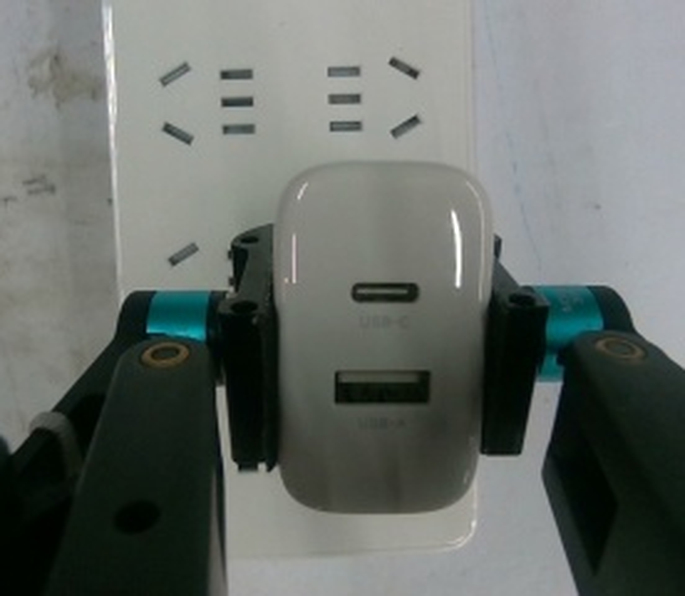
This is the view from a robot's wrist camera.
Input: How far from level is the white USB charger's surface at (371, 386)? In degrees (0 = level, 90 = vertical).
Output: 6°
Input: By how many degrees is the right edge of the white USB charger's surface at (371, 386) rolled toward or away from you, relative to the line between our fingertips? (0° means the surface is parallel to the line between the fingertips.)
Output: 2° toward
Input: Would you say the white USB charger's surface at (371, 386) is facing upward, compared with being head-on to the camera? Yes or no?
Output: no
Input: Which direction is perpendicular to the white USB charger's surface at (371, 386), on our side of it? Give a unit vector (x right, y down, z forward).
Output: x=0.01, y=0.16, z=-0.99
